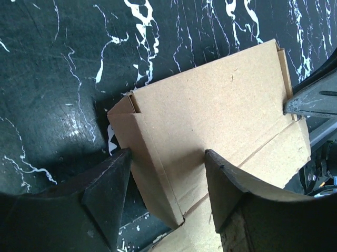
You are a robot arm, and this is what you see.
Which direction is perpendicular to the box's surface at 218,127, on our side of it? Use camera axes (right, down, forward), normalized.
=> (0.55, -0.02, -0.83)
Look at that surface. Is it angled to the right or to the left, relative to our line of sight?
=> to the right
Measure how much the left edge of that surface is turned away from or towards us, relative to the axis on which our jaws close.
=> towards us by 33 deg
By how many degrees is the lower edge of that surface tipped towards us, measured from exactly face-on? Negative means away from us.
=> 1
